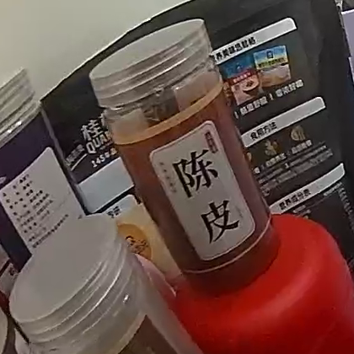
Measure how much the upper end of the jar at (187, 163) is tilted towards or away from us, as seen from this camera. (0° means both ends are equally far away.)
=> towards us by 19°
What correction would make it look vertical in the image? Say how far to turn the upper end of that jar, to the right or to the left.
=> turn it to the right by 21°
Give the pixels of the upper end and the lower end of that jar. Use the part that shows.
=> (145, 35) and (243, 286)
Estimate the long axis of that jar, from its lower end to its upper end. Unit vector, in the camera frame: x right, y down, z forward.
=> x=-0.40, y=-0.86, z=-0.32
